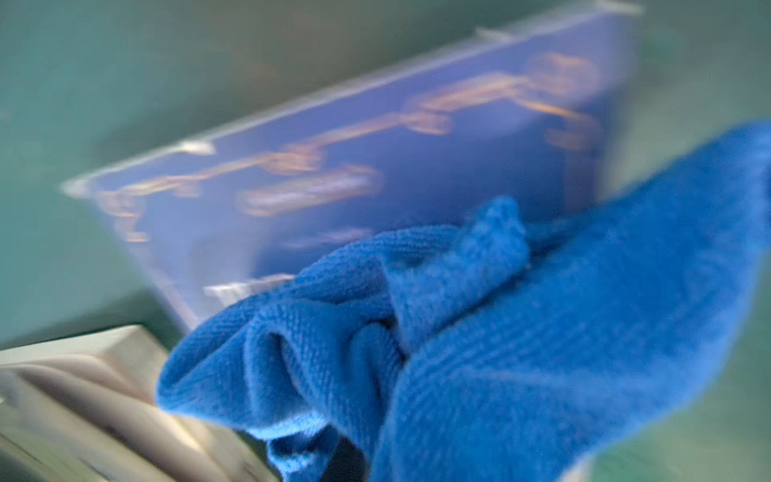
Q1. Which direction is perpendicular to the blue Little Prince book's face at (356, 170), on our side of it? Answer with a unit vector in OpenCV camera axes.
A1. x=-0.11, y=0.49, z=-0.86

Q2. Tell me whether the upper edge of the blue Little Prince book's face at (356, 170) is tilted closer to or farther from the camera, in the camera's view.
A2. Closer to the camera.

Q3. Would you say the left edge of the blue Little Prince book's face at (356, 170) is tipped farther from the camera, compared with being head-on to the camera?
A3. Yep.

